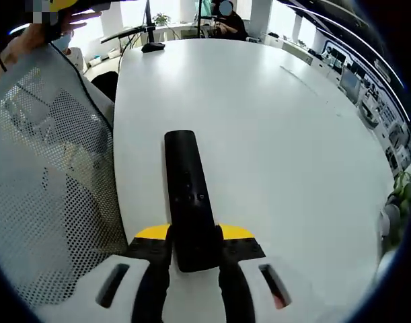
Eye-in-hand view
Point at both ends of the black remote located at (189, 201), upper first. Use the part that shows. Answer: (179, 130) and (202, 270)
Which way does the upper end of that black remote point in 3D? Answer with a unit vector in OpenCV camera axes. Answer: x=-0.20, y=-0.88, z=0.43
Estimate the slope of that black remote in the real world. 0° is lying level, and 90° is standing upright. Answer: 4 deg
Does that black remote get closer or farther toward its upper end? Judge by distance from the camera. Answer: Farther
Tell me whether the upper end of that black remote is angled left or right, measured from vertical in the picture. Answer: Left
